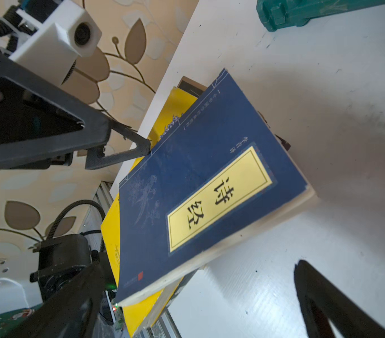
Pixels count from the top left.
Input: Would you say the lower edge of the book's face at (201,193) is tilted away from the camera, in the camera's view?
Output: Nope.
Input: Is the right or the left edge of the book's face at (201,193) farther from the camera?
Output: Left.
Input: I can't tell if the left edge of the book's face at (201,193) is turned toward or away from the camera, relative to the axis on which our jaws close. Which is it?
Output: Away.
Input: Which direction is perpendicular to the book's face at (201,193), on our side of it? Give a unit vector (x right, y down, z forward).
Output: [-0.70, -0.40, -0.60]
